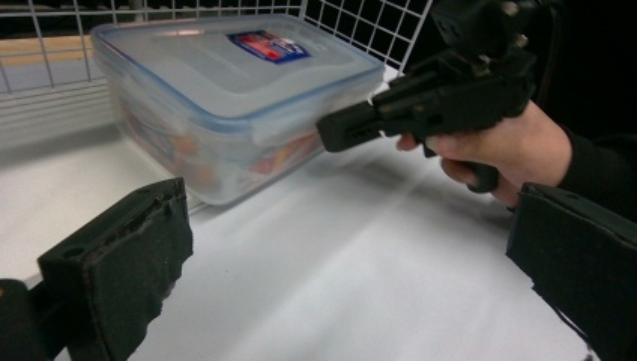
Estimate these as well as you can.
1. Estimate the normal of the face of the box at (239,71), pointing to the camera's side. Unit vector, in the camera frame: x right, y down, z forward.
x=0.22, y=-0.71, z=-0.67
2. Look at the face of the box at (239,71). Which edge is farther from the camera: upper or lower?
upper
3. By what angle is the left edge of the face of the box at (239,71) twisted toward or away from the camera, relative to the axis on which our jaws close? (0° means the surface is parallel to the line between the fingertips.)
toward by 13°
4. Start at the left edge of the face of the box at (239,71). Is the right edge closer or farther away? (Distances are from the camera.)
farther away
